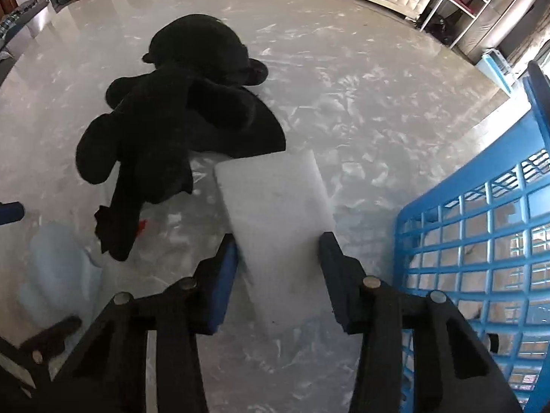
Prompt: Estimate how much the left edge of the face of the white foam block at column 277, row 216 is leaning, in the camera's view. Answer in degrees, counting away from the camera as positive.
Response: -6

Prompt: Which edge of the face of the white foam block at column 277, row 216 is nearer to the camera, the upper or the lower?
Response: Lower

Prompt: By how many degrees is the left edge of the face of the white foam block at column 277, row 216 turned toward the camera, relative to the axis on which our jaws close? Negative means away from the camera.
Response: 7

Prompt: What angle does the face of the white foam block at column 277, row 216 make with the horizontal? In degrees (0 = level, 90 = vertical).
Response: 3°

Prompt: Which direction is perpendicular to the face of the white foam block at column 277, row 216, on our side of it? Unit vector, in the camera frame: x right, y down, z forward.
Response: x=0.10, y=-0.18, z=-0.98

